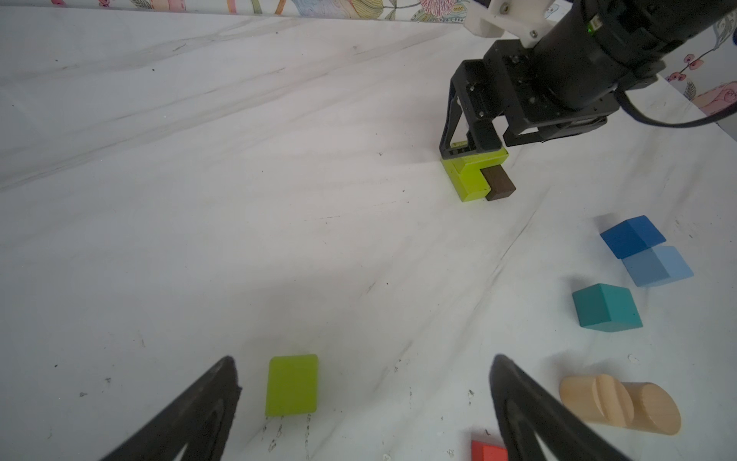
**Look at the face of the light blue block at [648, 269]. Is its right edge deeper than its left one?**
No.

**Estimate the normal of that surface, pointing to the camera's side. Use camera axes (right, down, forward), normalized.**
(-0.97, 0.07, -0.22)

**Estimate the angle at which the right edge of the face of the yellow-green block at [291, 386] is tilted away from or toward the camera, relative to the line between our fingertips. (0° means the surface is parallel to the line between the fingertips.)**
8° away.

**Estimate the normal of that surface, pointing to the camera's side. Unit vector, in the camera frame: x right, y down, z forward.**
(0.15, -0.45, -0.88)

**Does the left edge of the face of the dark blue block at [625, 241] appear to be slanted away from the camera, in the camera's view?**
Yes.

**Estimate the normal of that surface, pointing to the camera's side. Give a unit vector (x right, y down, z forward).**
(-0.94, 0.18, -0.31)

